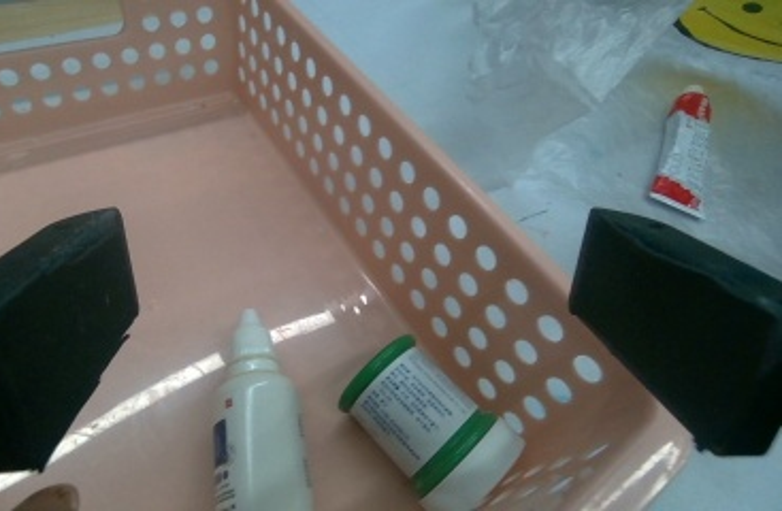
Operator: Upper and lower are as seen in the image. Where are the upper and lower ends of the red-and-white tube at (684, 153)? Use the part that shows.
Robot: (696, 85) and (672, 216)
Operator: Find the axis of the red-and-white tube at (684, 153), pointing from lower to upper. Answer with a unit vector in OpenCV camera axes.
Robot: x=0.42, y=-0.73, z=0.54
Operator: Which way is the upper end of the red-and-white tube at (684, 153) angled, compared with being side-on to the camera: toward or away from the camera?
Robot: away
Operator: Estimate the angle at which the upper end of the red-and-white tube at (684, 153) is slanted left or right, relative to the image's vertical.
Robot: 10 deg right
